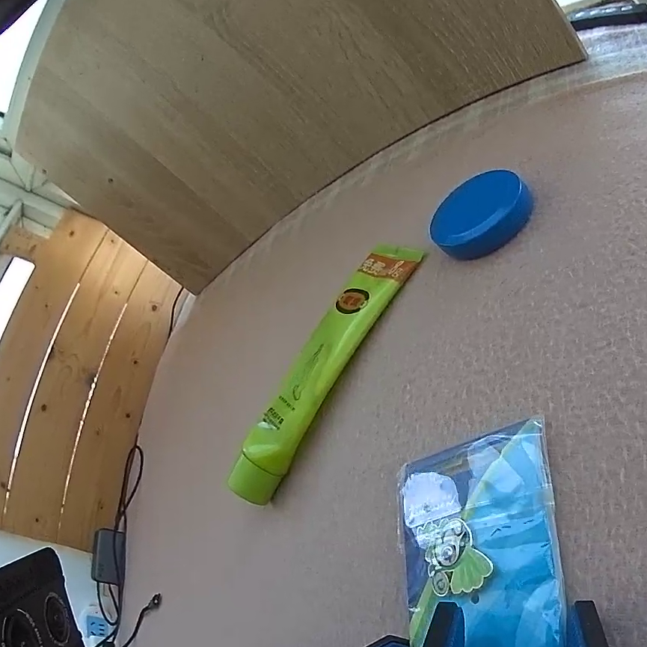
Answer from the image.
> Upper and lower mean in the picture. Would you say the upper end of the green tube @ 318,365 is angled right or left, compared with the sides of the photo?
right
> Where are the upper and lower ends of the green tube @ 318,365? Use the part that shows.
408,241 and 242,498
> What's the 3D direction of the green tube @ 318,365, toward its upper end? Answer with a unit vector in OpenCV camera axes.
[0.55, -0.82, 0.13]
